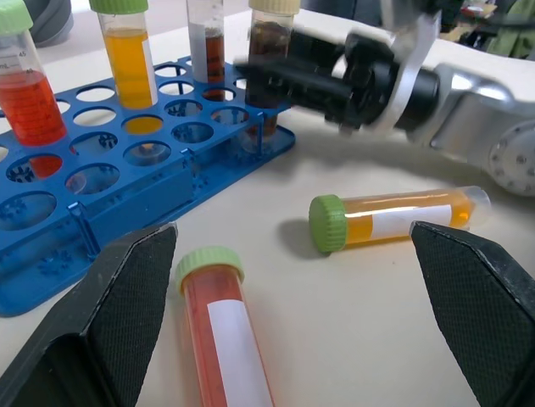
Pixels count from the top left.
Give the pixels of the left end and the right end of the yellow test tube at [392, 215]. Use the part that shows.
[310, 228] and [489, 198]
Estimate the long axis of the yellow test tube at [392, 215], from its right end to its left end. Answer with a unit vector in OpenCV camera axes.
x=-0.96, y=0.14, z=-0.24
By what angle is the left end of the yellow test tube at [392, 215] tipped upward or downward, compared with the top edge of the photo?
10° downward
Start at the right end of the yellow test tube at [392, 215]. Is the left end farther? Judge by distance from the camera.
no
